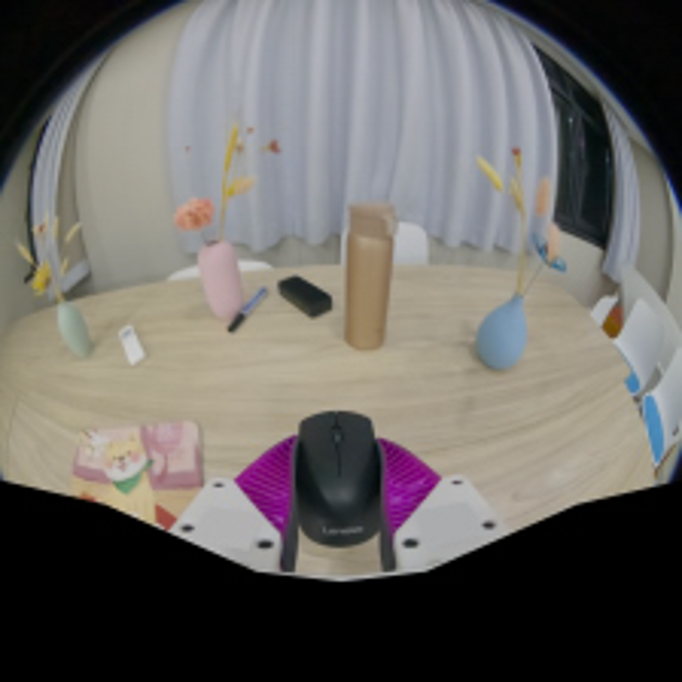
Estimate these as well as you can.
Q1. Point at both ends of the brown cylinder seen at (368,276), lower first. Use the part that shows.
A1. (363,349) and (372,204)

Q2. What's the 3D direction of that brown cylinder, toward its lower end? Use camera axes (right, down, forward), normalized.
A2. [-0.01, 0.77, 0.64]

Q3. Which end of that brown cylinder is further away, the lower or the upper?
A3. Lower.

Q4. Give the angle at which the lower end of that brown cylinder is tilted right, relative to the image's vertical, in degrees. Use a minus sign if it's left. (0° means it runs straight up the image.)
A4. -4

